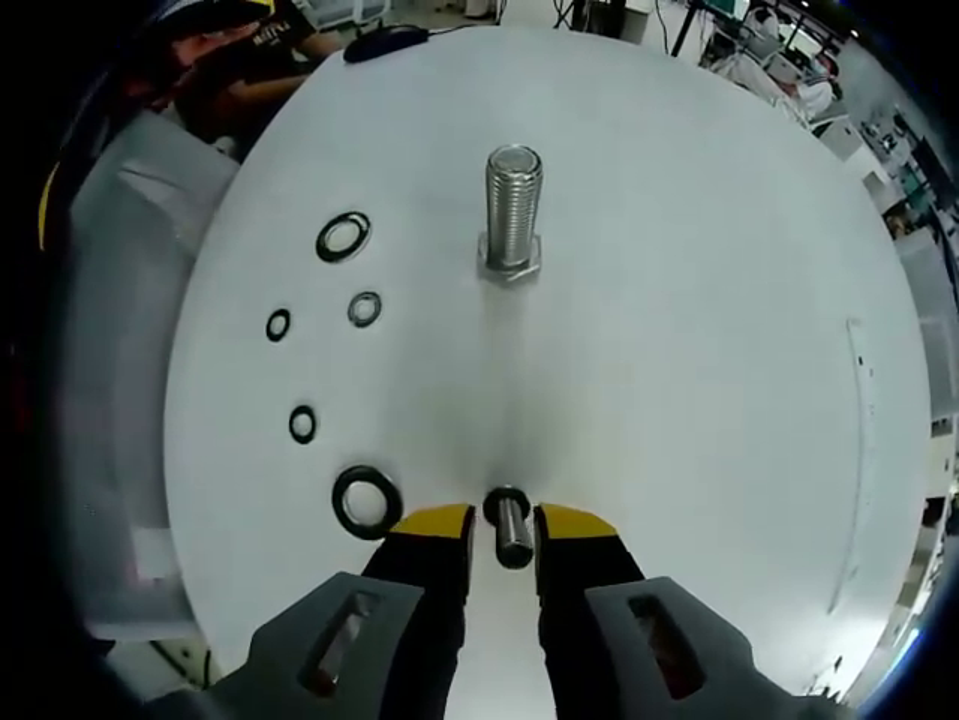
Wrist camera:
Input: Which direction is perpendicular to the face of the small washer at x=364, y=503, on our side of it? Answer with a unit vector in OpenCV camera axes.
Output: [-0.05, -0.24, -0.97]
